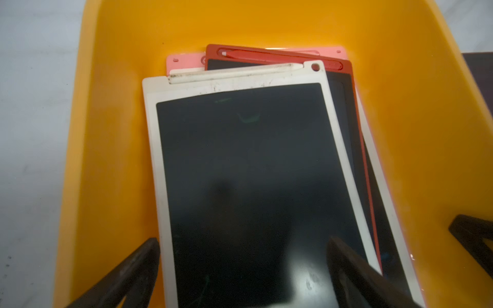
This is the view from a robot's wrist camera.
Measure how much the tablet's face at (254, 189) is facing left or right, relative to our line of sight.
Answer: Right by 11°.
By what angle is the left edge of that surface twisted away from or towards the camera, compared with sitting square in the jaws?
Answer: Towards by 8°.
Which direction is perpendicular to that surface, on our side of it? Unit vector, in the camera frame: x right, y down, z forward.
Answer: (0.14, -0.17, -0.97)
